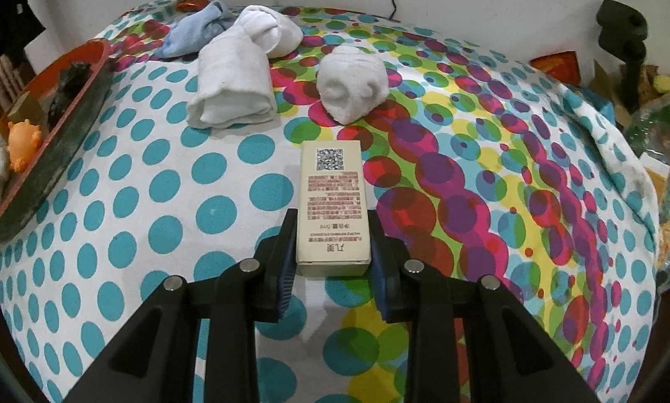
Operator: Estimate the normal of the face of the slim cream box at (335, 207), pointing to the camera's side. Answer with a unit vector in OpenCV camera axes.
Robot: [0.00, -0.42, -0.91]
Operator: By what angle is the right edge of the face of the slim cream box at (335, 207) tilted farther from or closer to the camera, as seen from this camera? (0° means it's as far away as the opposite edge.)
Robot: 0°
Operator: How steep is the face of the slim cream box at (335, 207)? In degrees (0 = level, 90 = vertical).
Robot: 3°
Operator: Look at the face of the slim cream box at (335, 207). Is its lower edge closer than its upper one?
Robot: yes
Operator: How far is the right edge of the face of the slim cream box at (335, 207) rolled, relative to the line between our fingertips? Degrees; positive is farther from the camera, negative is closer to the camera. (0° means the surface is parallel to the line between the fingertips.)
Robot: -1
